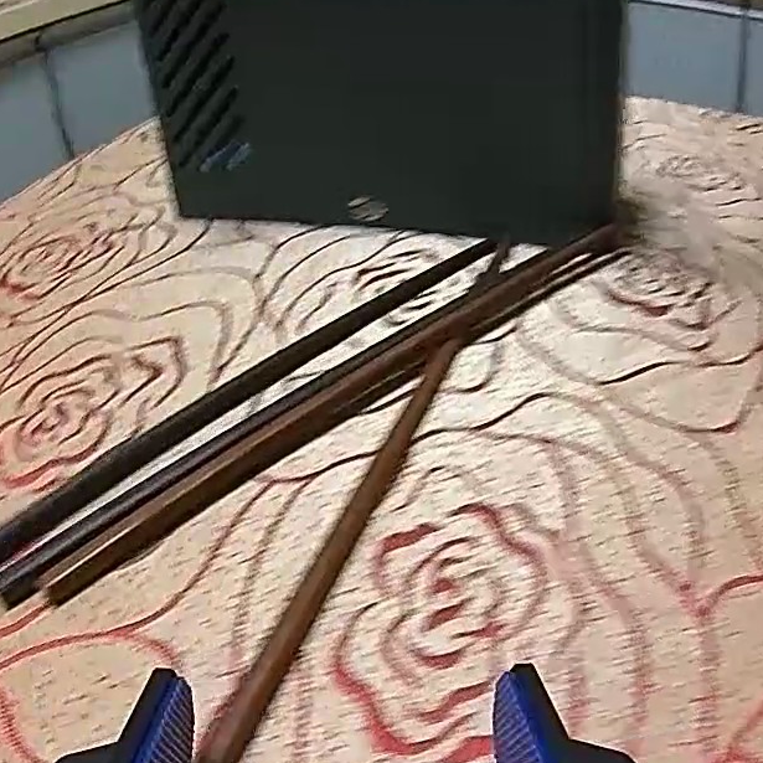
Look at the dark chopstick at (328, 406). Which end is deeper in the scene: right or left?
The right end.
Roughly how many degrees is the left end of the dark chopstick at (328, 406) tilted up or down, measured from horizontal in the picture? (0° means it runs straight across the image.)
33° down.
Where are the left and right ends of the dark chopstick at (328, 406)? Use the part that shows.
(45, 596) and (618, 227)
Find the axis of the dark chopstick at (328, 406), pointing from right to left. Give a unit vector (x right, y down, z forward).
[-0.69, 0.45, -0.56]
